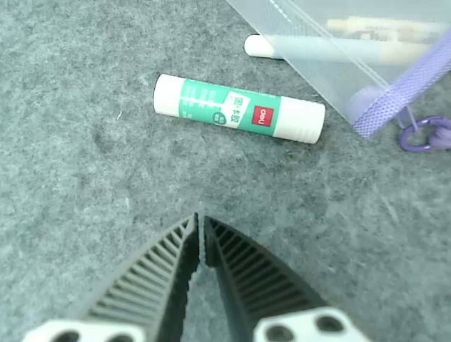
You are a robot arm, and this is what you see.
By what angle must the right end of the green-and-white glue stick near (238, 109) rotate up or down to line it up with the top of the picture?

Turn it up by 11°.

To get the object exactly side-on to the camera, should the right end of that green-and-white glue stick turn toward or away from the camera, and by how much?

Turn it away from the camera by 2°.

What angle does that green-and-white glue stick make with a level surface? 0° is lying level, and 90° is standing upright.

1°.

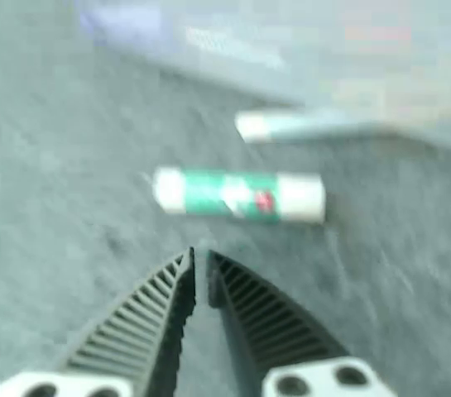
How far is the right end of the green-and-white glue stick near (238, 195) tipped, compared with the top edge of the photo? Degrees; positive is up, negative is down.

-4

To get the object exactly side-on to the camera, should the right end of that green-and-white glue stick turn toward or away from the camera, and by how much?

Turn it away from the camera by 7°.

